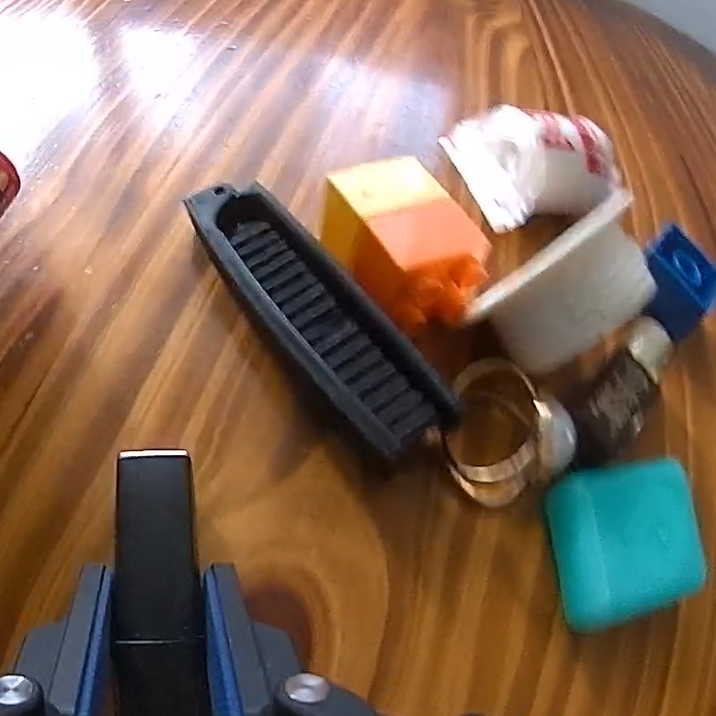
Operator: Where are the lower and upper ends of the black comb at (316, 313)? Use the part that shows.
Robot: (424, 447) and (199, 187)
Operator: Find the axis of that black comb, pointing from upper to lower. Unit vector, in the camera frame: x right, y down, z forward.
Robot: x=0.60, y=0.71, z=-0.37
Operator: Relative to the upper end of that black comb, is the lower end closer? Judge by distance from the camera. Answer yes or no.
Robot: yes
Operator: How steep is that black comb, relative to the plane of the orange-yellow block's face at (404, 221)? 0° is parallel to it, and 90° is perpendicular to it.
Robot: 4 degrees
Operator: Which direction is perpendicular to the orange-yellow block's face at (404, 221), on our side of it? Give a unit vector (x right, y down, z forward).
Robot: x=0.17, y=-0.50, z=-0.85
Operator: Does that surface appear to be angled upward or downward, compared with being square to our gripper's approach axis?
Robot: up
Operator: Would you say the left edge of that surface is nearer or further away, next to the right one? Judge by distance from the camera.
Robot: nearer
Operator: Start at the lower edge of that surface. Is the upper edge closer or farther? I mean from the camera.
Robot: farther
